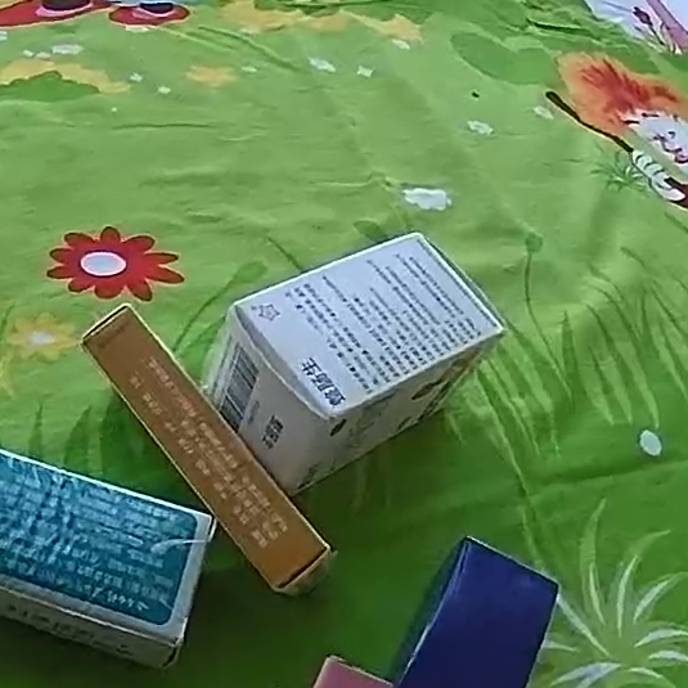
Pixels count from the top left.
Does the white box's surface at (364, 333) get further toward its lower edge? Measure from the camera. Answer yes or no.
No
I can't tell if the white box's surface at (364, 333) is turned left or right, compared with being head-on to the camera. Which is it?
Right
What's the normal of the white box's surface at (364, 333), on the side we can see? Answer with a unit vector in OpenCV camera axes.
(0.32, -0.60, -0.74)
